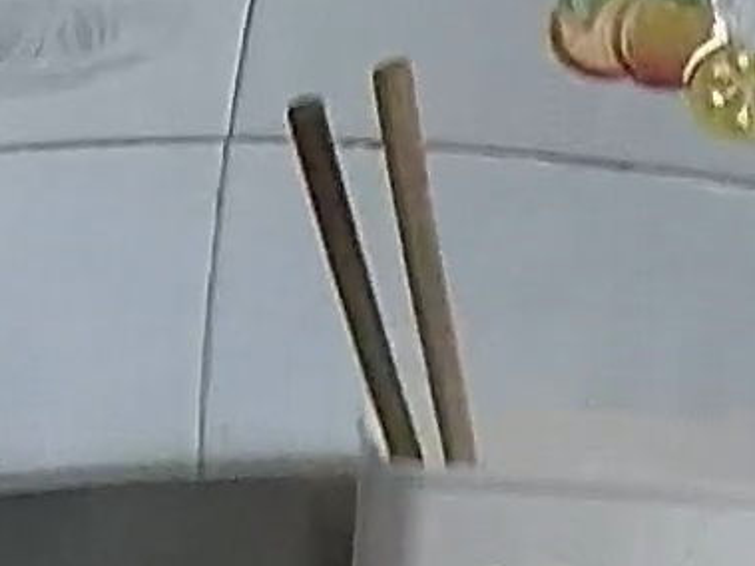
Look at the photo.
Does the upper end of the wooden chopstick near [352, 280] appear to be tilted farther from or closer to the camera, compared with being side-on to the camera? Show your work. Ends: upper [301, 97]; lower [408, 464]
Axis, lower to upper (right, down, forward): [-0.27, -0.87, -0.41]
Result: closer to the camera
